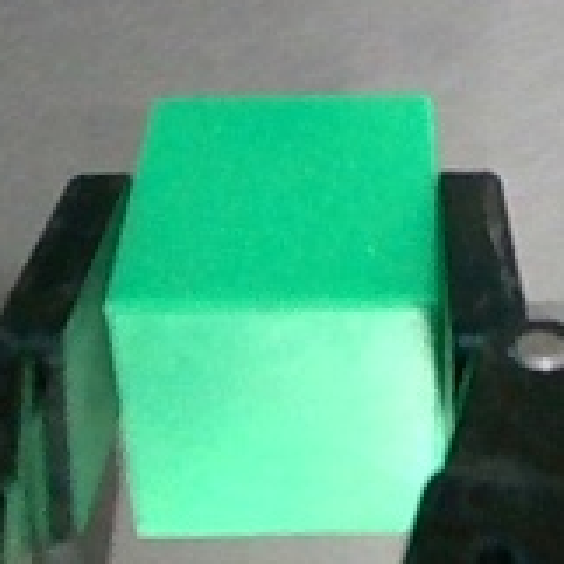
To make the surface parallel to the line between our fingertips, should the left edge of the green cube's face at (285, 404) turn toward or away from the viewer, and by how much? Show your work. Normal (right, down, forward): x=-0.08, y=0.69, z=-0.72
Line between the fingertips: x=1.00, y=-0.01, z=-0.07
Result: turn it 2° toward the viewer
